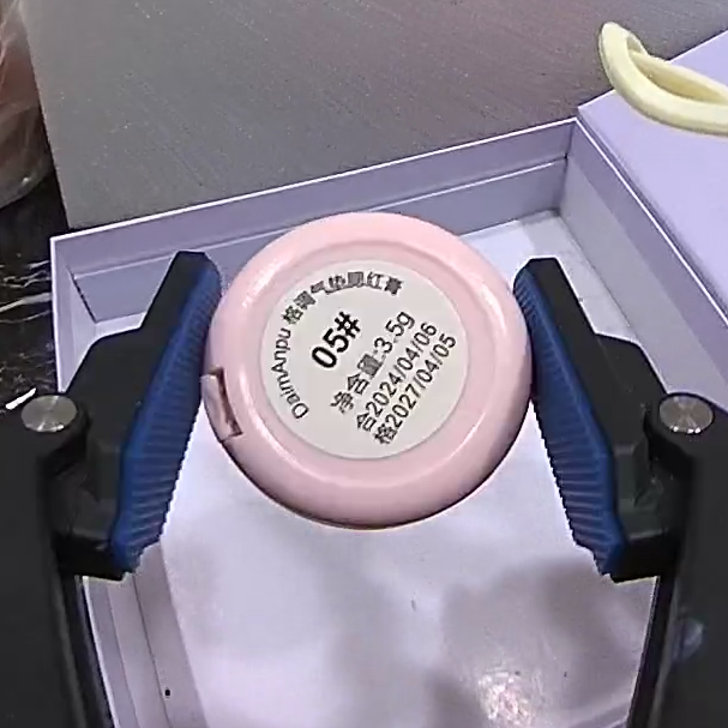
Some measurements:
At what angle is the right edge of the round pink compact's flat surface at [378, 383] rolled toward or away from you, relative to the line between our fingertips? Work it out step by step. Normal (right, down, forward): x=0.00, y=-0.18, z=-0.98
Line between the fingertips: x=1.00, y=0.00, z=0.02
Result: 1 deg toward
